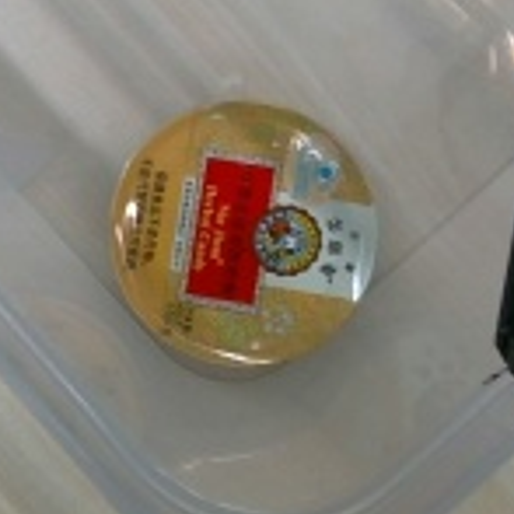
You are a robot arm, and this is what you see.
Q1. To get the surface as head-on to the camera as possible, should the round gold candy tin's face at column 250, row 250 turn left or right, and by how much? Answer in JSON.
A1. {"turn": "left", "degrees": 6}

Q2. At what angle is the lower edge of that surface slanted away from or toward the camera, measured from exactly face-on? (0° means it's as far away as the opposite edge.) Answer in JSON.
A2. {"direction": "away", "degrees": 4}

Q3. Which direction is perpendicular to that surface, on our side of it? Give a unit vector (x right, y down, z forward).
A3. (0.12, 0.08, -0.99)

